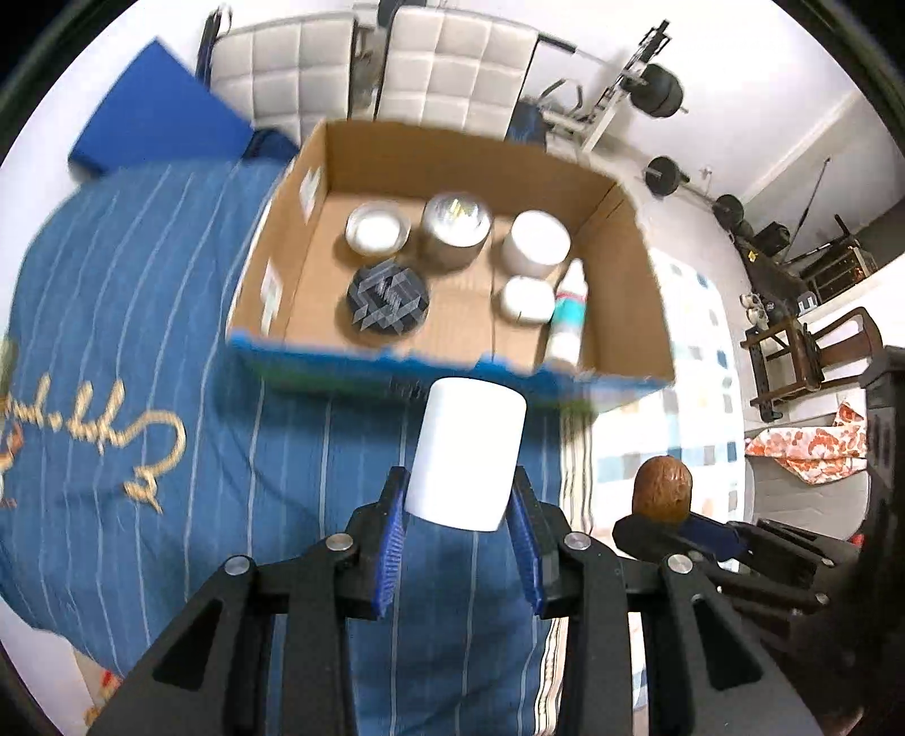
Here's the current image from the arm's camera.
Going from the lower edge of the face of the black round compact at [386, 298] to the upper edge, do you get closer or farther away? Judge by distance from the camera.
farther away
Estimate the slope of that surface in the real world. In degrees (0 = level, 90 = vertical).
0 degrees
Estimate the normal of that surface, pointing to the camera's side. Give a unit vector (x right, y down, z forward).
[0.22, -0.29, -0.93]
